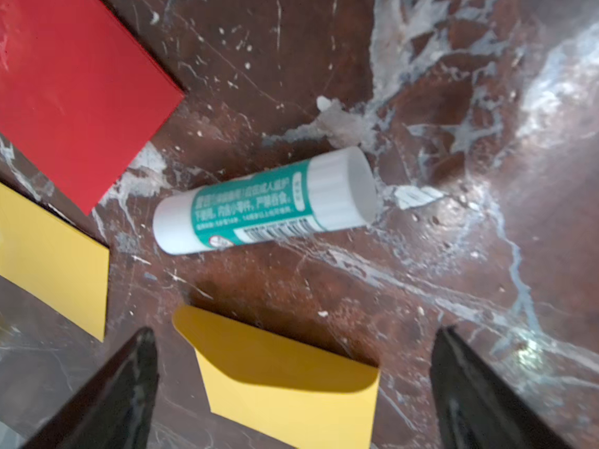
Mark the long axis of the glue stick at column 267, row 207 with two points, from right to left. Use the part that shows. column 374, row 183 and column 153, row 232
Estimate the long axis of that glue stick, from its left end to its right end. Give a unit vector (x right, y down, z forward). [0.86, -0.15, -0.49]
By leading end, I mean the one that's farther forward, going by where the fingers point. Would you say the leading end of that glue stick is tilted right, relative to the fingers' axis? No.
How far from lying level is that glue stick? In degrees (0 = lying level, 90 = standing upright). 2°.
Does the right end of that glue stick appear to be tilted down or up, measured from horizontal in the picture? Up.
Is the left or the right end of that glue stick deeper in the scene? Left.
